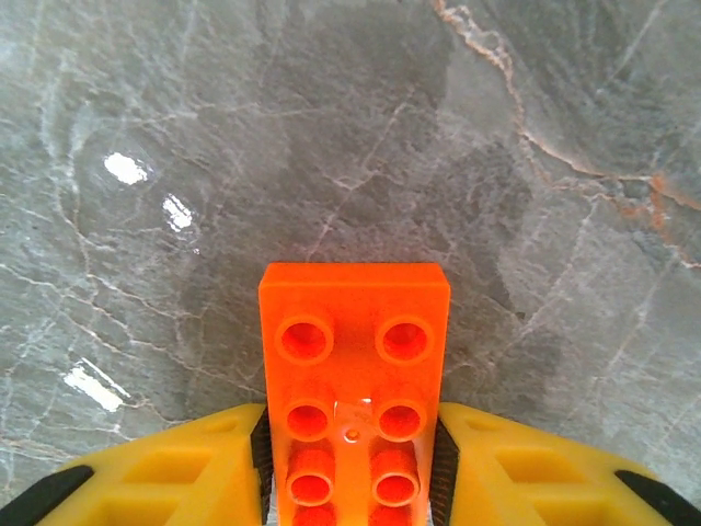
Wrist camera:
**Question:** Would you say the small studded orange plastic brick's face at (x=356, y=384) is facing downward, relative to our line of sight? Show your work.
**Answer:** Normal (right, down, forward): x=-0.01, y=0.35, z=-0.94
Result: yep

